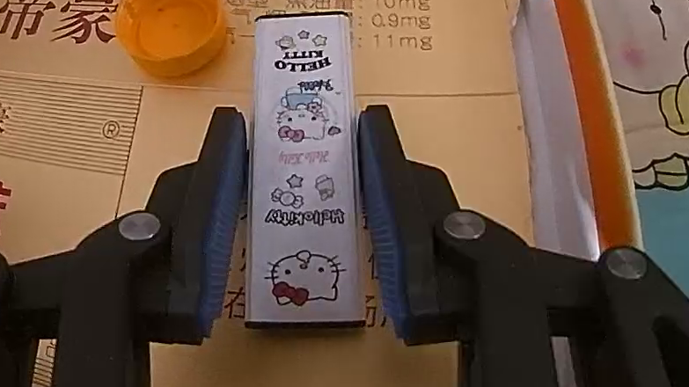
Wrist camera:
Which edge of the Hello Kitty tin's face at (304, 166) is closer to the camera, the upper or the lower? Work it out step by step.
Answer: Normal (right, down, forward): [0.01, -0.27, -0.96]
Result: Lower
